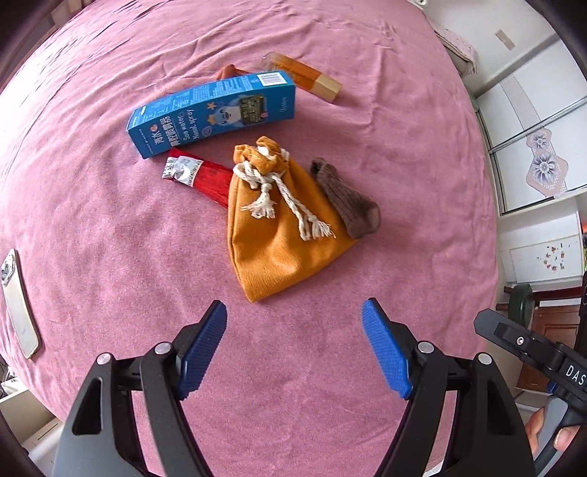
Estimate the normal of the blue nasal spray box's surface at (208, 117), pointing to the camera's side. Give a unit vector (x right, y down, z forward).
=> x=0.32, y=0.85, z=-0.41
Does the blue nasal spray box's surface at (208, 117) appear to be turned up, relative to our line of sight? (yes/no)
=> No
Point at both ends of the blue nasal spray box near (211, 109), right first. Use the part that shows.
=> (296, 93) and (130, 140)
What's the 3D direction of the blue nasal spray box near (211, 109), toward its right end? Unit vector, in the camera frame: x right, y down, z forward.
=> x=0.95, y=-0.28, z=0.17
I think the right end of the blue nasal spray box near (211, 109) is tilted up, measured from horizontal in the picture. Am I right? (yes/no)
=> Yes
